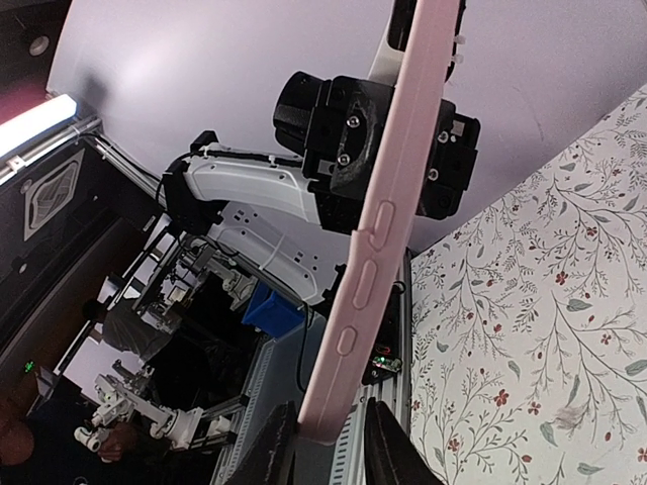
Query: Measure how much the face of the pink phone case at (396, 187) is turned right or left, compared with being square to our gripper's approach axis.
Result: right by 3 degrees
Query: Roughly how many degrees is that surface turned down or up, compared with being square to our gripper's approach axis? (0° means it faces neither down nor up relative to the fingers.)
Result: up by 24 degrees
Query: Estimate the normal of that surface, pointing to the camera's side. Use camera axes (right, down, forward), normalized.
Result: (0.04, 0.02, -1.00)
